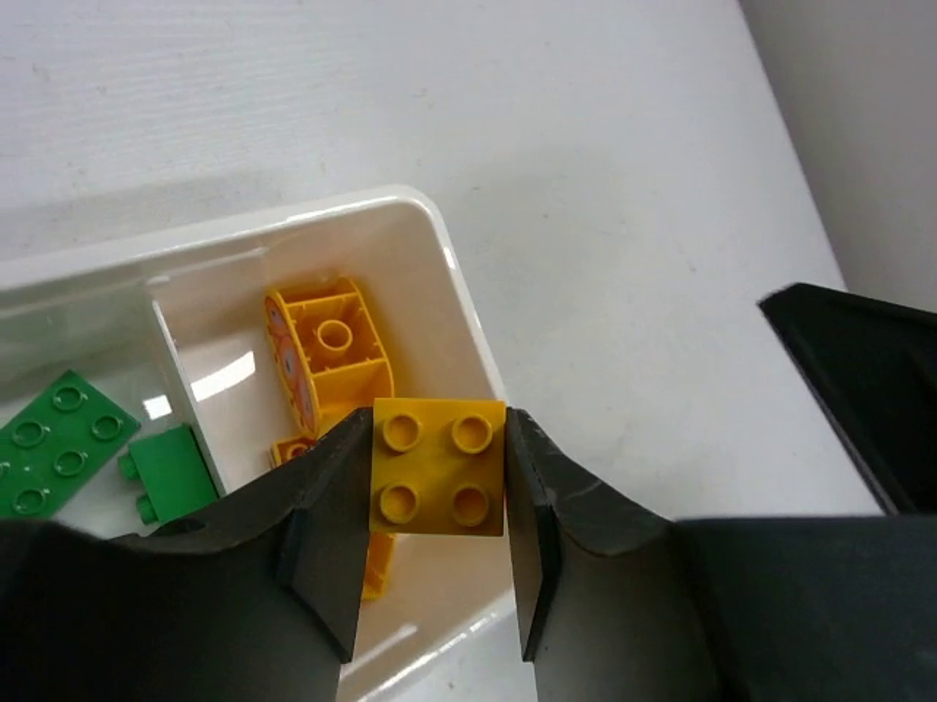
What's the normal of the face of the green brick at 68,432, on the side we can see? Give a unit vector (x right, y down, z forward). x=0.48, y=-0.20, z=-0.86
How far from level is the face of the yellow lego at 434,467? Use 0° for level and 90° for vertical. 28 degrees.
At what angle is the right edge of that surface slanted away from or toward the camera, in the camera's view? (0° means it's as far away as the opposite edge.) 3 degrees toward the camera.
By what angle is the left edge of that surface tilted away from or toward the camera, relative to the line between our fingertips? 1 degree toward the camera.
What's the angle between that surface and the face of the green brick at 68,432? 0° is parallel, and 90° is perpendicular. 28 degrees.
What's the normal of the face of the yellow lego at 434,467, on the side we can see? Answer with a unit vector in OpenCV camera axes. x=0.01, y=-0.16, z=-0.99
